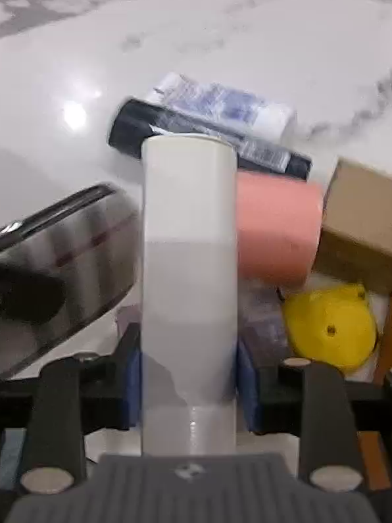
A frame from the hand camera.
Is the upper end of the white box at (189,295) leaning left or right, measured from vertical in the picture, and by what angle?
0 degrees.

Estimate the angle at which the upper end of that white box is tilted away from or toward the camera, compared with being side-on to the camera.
4 degrees away from the camera.

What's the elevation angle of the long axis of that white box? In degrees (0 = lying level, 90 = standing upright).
23 degrees.

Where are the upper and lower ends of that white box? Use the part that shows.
(189,133) and (190,456)

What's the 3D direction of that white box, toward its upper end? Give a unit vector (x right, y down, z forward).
[-0.01, -0.99, 0.12]

